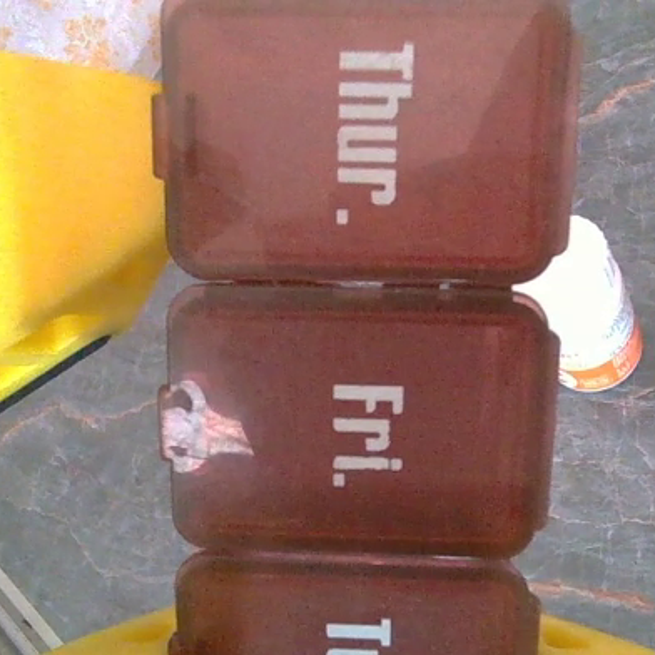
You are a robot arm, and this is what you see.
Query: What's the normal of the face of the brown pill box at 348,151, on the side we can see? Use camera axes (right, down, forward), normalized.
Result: x=-0.14, y=0.01, z=-0.99
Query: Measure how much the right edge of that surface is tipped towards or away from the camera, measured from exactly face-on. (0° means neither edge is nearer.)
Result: Towards by 6°.
